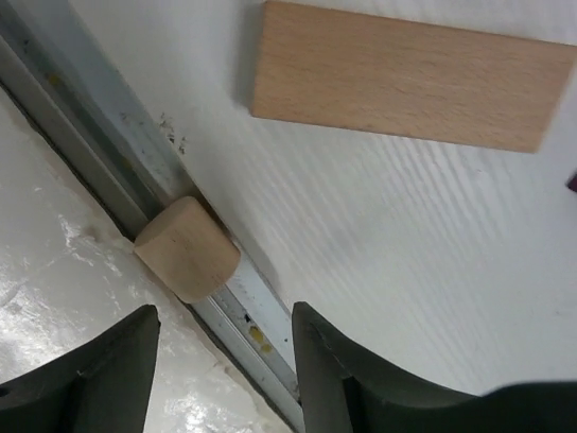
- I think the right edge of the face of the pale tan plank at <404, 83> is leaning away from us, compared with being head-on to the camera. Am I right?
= Yes.
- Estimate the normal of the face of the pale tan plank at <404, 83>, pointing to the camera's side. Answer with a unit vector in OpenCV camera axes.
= [0.13, 0.35, -0.93]
